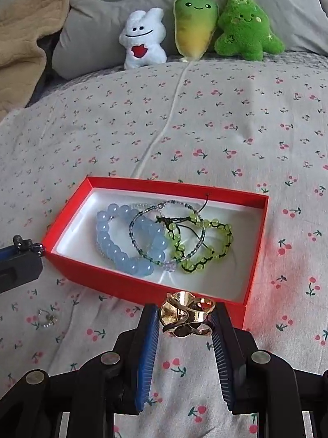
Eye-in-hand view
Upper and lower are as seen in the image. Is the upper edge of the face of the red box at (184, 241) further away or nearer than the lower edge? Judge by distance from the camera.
further away
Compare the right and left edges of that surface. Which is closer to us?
right
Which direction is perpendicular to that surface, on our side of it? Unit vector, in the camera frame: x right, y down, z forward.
[-0.26, -0.56, -0.79]
